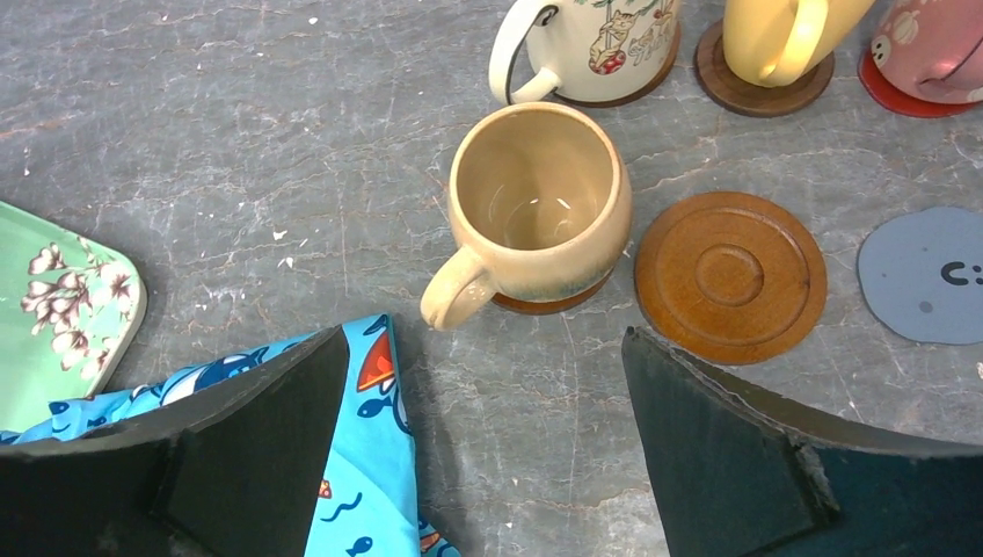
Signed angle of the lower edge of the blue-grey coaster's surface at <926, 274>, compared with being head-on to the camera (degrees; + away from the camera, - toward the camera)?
-21
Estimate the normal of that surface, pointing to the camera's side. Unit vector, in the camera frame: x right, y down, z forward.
(-0.16, -0.30, -0.94)
